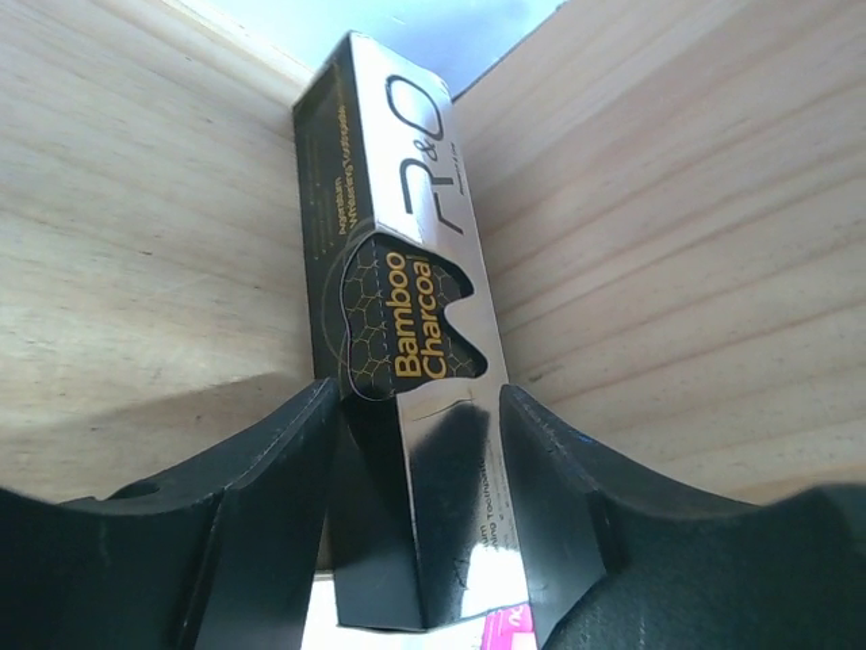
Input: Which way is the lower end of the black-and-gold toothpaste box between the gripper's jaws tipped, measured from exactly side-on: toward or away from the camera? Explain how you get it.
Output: Ends: lower (434, 628); upper (375, 32)
Axis, upper to lower (right, down, forward): (0.11, 0.92, -0.38)
Result: Toward the camera.
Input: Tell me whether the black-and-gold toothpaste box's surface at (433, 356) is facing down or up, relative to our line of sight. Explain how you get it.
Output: Normal (right, down, forward): (0.61, -0.37, -0.70)
Result: Up.
